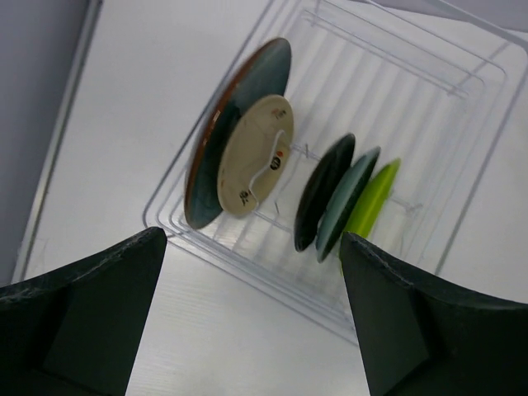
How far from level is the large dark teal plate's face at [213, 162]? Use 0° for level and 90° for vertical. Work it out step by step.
Normal (right, down, forward): x=0.90, y=0.40, z=-0.14
Up: x=0.02, y=-0.15, z=-0.99
Result: 85 degrees
